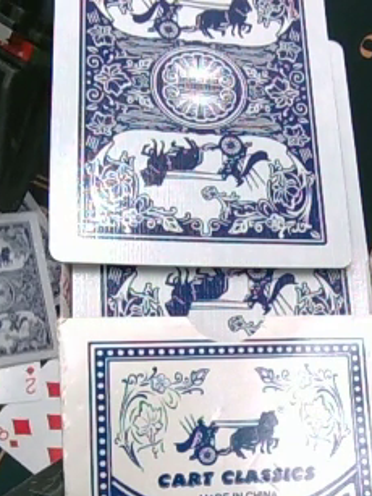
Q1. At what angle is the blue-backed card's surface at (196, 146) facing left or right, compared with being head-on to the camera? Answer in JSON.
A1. {"direction": "right", "degrees": 6}

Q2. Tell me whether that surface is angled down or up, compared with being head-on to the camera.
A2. up

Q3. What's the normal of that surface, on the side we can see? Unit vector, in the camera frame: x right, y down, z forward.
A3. [0.06, -0.44, -0.89]

